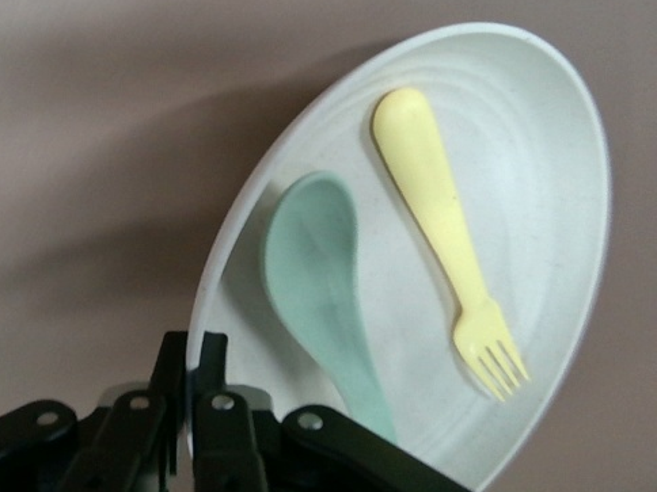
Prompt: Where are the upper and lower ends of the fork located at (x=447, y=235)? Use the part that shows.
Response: (x=392, y=91) and (x=509, y=399)

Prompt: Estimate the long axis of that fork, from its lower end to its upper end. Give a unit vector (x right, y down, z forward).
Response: [-0.37, -0.76, -0.54]

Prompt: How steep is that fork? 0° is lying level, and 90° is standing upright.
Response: 3°

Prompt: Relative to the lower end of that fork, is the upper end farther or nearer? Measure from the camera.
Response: Nearer

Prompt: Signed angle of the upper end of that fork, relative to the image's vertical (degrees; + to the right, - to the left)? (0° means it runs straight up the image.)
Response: -21

